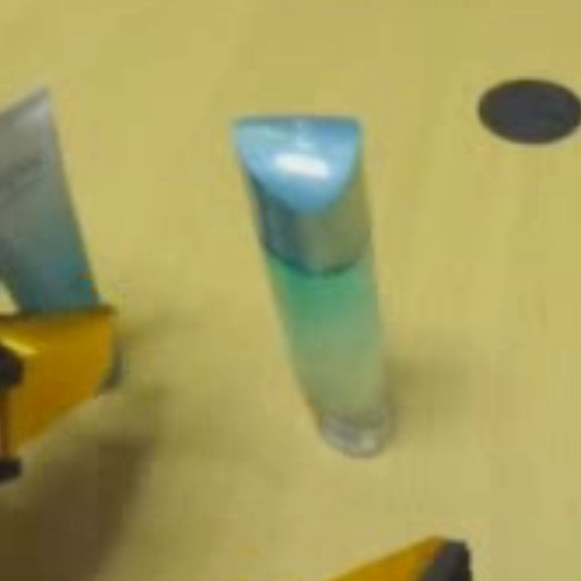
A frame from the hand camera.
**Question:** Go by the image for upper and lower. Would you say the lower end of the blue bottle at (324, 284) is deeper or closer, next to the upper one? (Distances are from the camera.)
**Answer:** deeper

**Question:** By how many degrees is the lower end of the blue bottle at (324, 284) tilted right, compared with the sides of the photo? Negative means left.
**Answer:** 10

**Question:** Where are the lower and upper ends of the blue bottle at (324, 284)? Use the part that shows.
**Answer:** (358, 452) and (297, 113)

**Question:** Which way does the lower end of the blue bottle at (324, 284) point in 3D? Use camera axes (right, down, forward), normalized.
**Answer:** (0.12, 0.64, 0.76)

